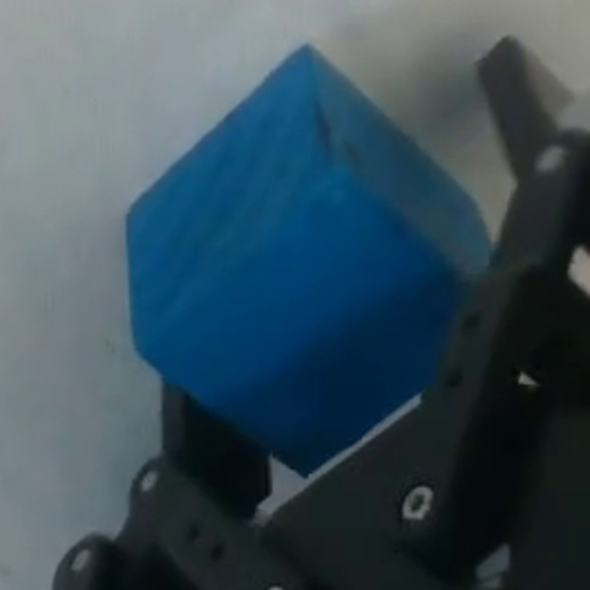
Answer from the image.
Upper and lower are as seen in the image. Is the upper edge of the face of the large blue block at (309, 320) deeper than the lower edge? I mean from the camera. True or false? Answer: false
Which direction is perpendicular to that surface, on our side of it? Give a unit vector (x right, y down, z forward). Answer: (0.08, 0.53, -0.84)
